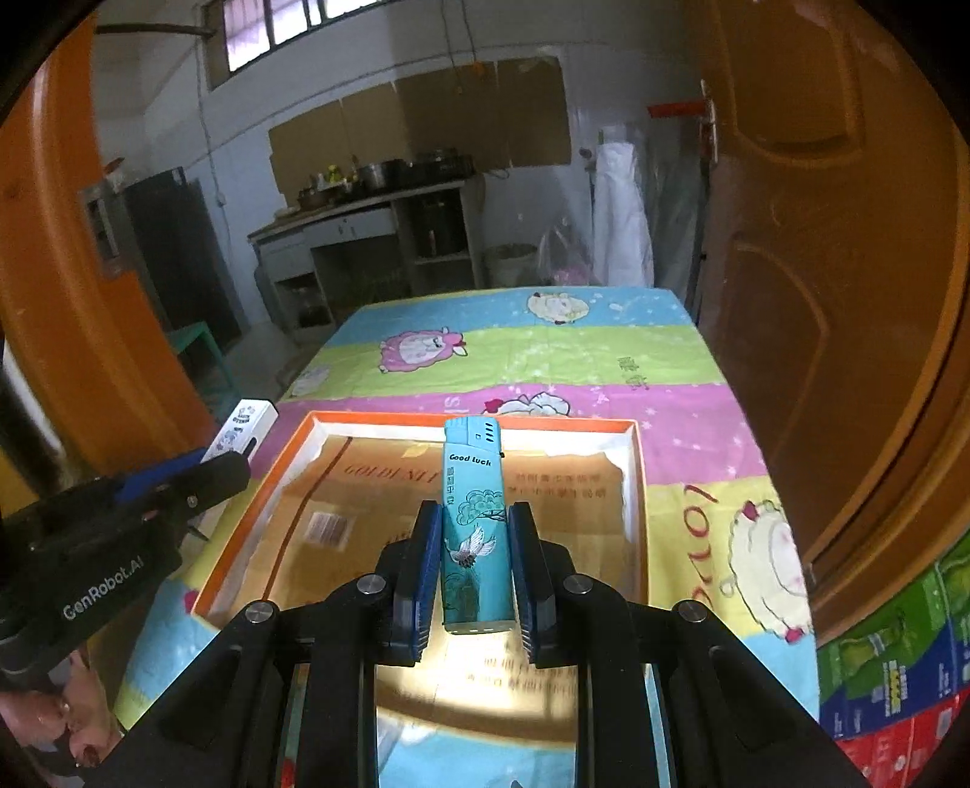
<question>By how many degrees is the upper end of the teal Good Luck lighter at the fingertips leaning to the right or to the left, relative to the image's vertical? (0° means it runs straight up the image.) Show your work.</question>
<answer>Ends: upper 468,416; lower 480,633
Result: Left by 3 degrees.</answer>
